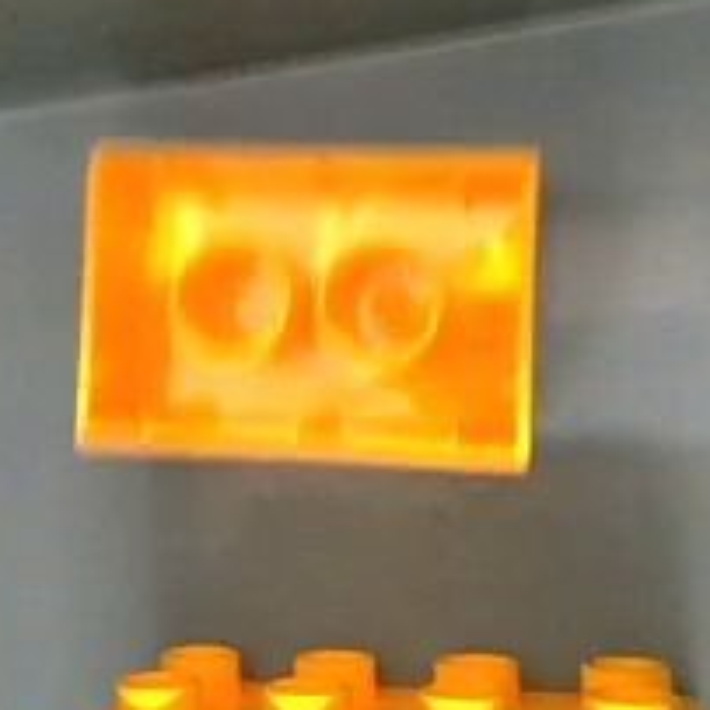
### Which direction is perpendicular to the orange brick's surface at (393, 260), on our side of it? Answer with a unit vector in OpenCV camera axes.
(-0.14, 0.00, -0.99)

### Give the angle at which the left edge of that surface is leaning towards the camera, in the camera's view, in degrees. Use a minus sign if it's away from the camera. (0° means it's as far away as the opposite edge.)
-6

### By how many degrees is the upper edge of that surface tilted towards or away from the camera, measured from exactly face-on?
4° away from the camera.

